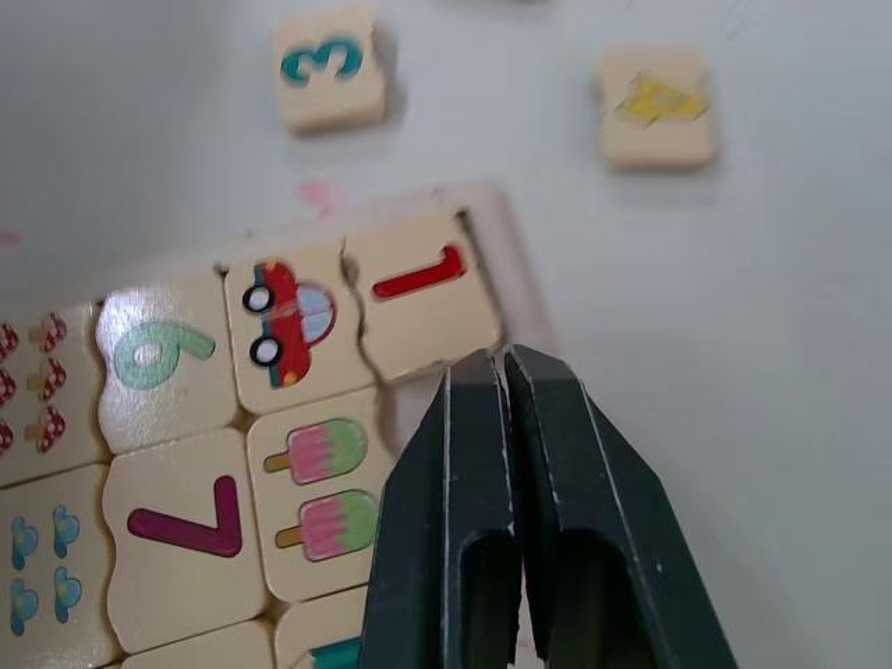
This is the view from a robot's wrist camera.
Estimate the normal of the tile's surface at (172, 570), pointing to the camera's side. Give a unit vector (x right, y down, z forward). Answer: x=-0.06, y=-0.34, z=-0.94
